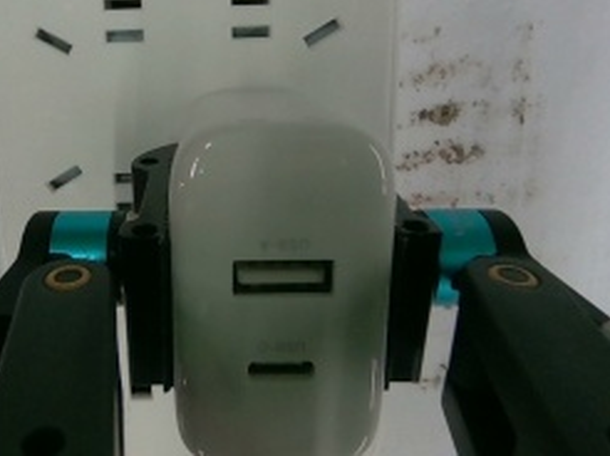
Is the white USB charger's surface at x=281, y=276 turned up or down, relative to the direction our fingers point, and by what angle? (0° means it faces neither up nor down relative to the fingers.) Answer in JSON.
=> {"direction": "up", "degrees": 7}
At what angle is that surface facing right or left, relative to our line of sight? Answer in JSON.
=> {"direction": "right", "degrees": 7}
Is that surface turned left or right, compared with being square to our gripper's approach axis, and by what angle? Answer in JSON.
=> {"direction": "left", "degrees": 2}
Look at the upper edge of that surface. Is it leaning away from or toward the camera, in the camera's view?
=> Toward.
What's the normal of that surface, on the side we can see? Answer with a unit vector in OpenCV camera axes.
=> x=0.16, y=0.31, z=-0.94
